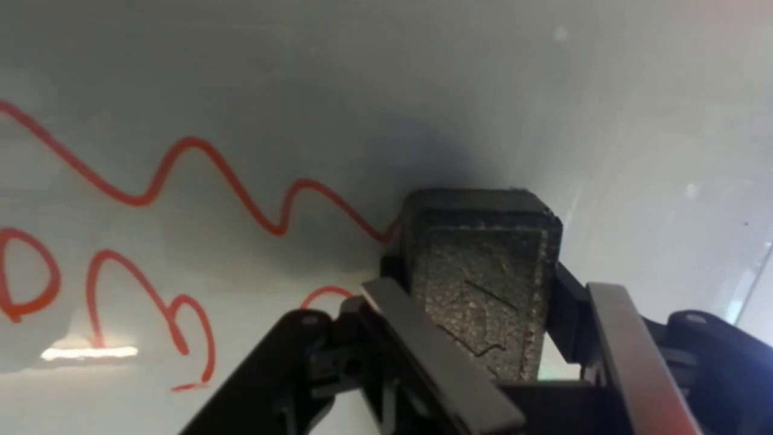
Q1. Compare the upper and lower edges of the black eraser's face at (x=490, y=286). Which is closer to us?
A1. Upper

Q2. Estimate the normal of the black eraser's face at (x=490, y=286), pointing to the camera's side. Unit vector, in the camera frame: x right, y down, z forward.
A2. [0.07, 0.30, -0.95]

